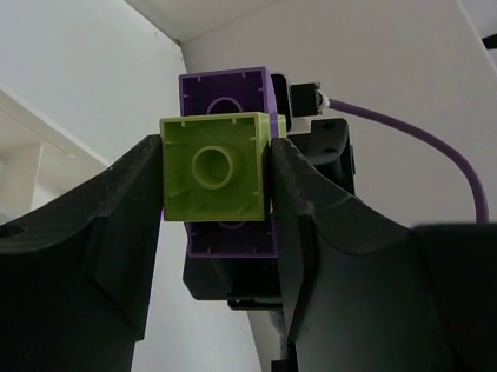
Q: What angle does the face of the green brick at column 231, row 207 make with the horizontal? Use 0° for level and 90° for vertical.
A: 80°
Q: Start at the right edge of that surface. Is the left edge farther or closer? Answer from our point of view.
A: Farther
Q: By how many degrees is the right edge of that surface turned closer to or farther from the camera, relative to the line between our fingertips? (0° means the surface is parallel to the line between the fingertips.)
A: Closer by 7°
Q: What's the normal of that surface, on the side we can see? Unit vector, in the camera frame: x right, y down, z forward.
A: x=-0.11, y=-0.02, z=-0.99
